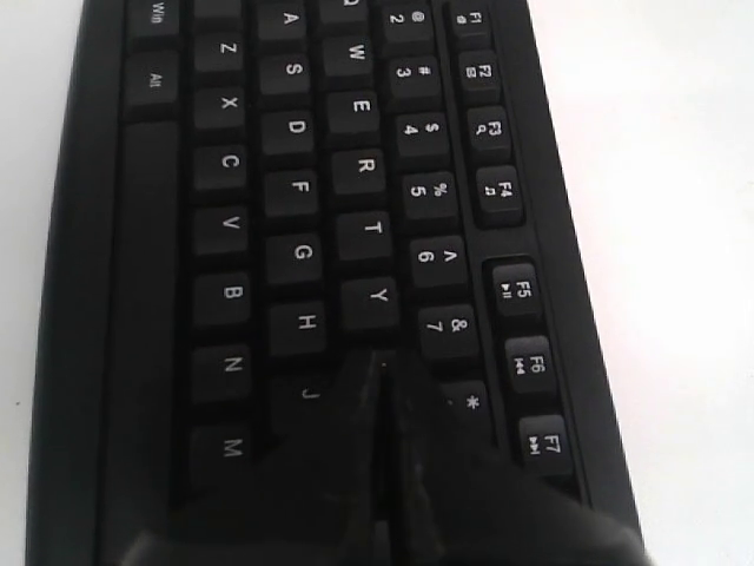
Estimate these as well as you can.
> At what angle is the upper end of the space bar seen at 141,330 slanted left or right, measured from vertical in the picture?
1 degree right
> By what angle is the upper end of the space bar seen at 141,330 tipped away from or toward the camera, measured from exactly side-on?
15 degrees away
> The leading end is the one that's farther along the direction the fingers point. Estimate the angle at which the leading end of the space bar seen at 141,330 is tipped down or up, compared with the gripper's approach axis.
50 degrees up
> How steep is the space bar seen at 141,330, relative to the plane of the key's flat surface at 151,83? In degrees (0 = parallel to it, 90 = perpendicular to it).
0 degrees
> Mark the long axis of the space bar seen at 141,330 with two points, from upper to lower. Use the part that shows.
145,119 and 135,560
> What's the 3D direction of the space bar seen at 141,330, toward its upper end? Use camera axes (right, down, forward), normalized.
x=-0.11, y=-0.95, z=0.29
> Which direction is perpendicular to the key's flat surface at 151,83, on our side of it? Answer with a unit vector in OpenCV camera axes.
x=-0.08, y=-0.29, z=-0.95
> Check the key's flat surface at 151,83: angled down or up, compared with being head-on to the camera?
Up
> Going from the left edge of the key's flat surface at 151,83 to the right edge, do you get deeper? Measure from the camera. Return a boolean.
False
